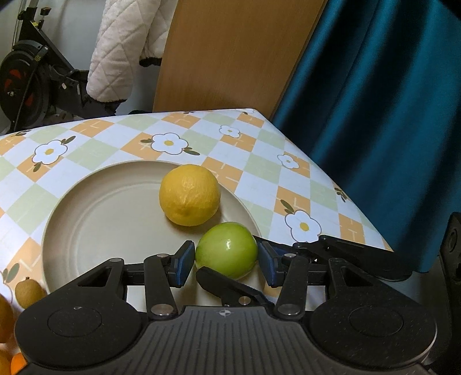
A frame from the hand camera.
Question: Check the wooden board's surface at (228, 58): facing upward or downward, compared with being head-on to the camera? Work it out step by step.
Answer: Normal (right, down, forward): [0.04, 0.70, -0.71]
Result: Down.

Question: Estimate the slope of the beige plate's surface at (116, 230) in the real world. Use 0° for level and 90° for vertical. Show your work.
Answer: Normal (right, down, forward): [0.36, -0.65, -0.67]
Up: [0.30, -0.71, -0.64]
Result: 5 degrees.

